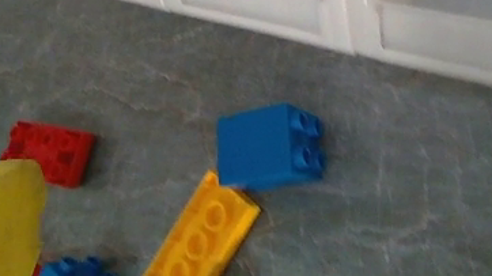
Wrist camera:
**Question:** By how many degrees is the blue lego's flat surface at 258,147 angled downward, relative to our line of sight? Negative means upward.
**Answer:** -9

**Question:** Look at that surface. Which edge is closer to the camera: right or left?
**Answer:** right

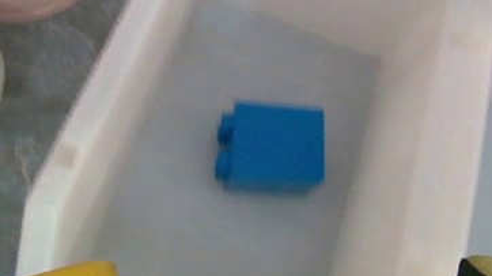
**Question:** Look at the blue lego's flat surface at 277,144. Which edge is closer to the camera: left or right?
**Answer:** left

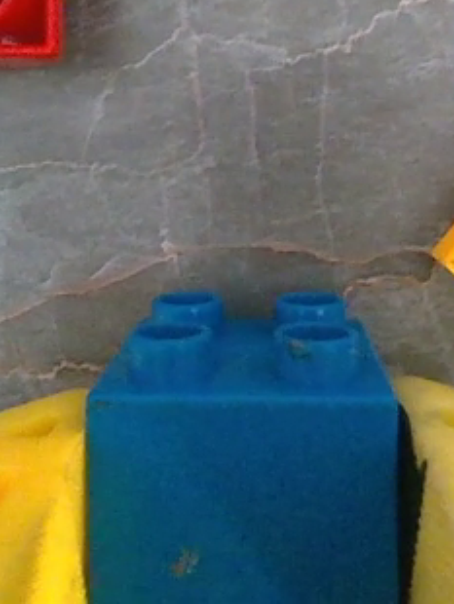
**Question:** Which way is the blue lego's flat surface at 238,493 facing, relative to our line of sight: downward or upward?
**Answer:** down

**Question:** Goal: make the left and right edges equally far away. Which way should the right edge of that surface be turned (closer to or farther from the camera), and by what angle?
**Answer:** turn it farther from the camera by 4 degrees

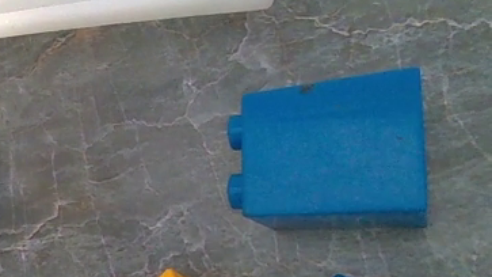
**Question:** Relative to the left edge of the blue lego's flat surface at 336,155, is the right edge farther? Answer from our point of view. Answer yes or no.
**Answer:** no

